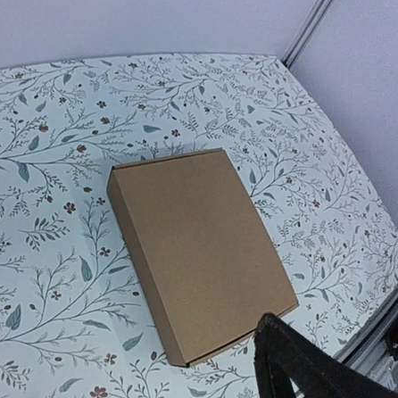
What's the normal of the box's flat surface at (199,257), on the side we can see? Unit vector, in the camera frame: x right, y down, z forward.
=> x=0.38, y=-0.46, z=-0.80
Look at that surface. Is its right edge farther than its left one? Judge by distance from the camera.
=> yes
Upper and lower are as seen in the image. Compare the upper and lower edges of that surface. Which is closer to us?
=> lower
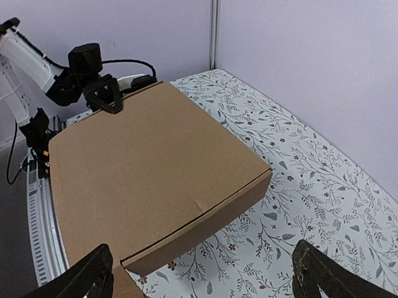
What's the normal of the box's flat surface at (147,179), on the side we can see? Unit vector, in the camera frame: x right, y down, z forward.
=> x=-0.08, y=-0.67, z=-0.74
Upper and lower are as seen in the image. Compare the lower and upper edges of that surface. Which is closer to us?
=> lower
